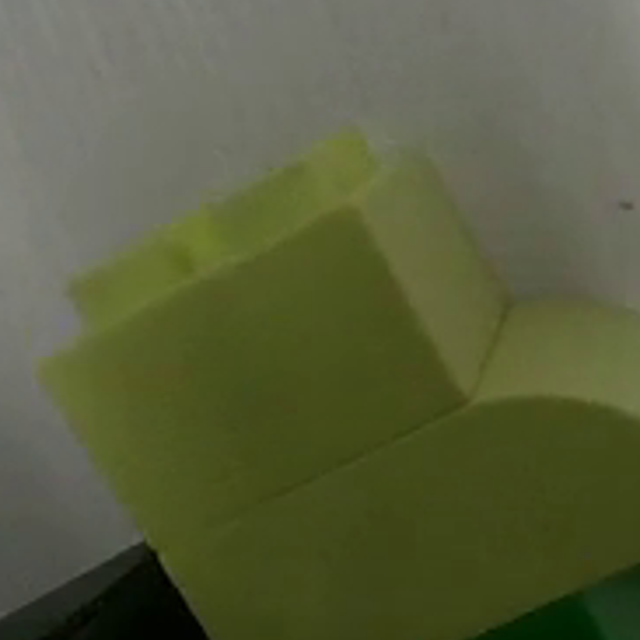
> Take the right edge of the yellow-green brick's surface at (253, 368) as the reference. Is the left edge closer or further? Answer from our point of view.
Further.
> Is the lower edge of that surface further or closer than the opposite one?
Further.
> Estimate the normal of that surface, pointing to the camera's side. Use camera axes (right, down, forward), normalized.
(-0.17, 0.28, -0.95)
